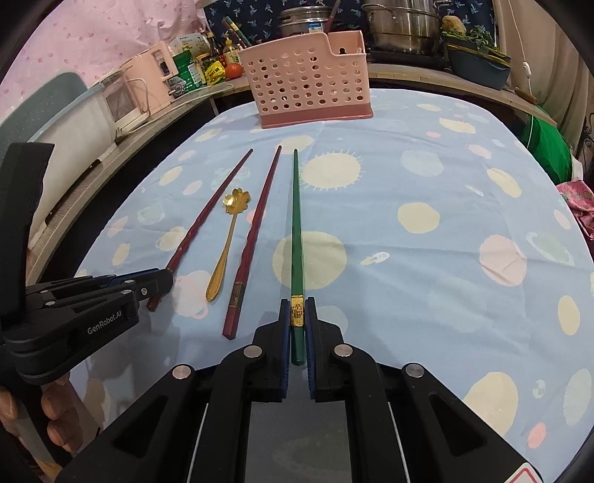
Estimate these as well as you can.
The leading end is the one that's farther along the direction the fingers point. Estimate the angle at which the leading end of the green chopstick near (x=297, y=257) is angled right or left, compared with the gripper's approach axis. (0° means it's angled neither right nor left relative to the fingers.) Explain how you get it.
Ends: upper (x=295, y=149); lower (x=298, y=365)
Axis, lower to upper (right, down, forward): (-0.01, -0.69, 0.72)
Fingers: (0.01, -0.22, 0.98)
Result: left by 1°

